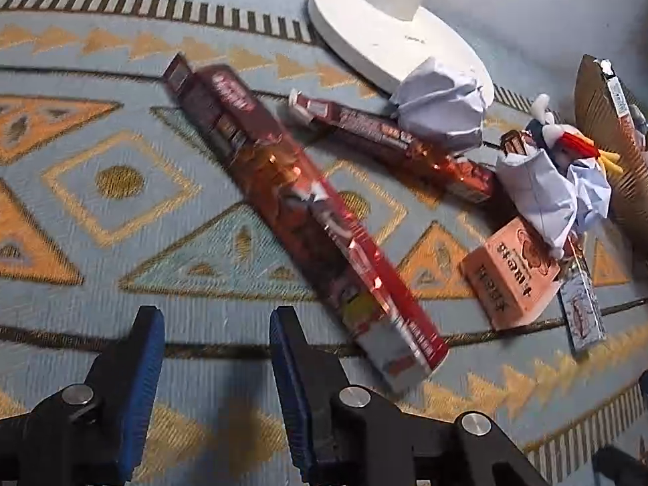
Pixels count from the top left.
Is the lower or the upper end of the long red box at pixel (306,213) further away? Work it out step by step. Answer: Ends: upper (177,54); lower (424,379)
Axis, lower to upper (right, down, forward): (-0.59, -0.79, 0.17)
Result: Upper
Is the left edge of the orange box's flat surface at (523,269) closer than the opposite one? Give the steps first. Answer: Normal (right, down, forward): (0.42, -0.46, -0.78)
Result: Yes
